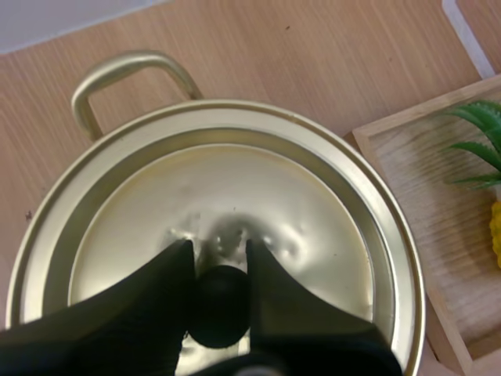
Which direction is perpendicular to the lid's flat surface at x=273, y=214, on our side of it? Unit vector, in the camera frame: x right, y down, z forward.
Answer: [0.01, -0.14, -0.99]
